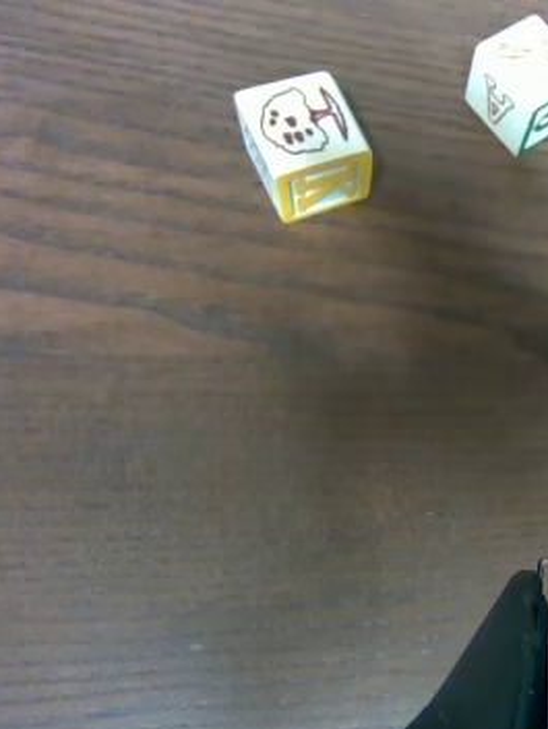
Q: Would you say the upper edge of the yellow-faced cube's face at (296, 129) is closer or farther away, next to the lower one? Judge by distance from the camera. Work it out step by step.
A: Normal (right, down, forward): x=-0.11, y=-0.27, z=-0.96
Result: farther away
